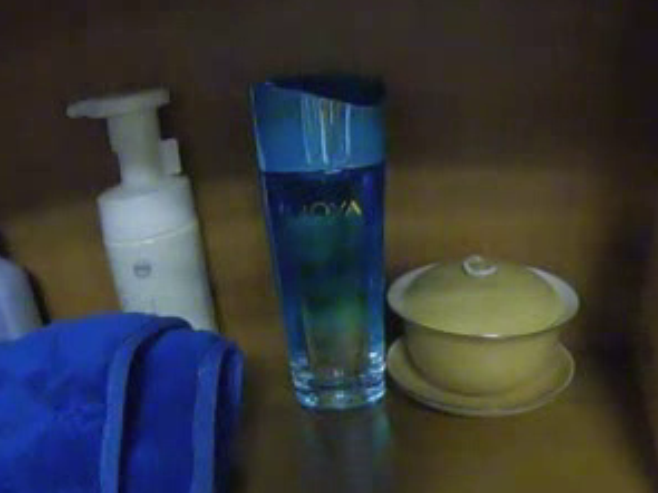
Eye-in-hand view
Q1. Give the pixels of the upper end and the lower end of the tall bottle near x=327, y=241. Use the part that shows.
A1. x=319, y=76 and x=341, y=409

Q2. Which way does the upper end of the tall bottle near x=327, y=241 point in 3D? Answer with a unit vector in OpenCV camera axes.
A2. [-0.07, -0.91, -0.41]

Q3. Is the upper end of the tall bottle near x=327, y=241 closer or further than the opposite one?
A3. Closer

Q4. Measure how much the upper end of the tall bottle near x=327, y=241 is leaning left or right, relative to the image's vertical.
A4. Left by 4°

